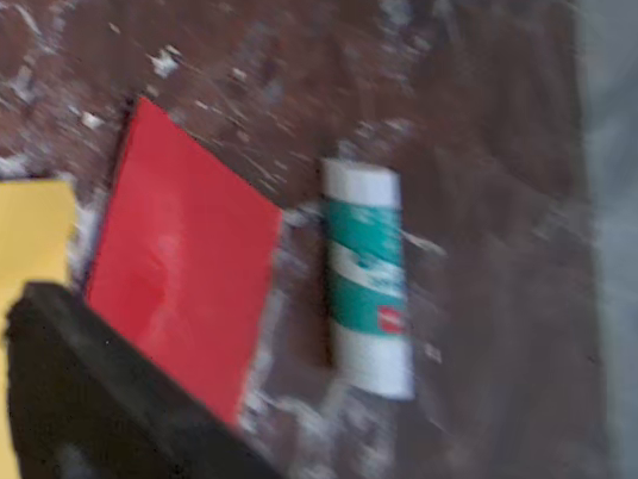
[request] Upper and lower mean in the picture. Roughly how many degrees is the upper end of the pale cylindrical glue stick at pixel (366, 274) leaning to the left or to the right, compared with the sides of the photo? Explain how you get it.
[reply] Ends: upper (358, 162); lower (374, 394)
Result: to the left by 4 degrees
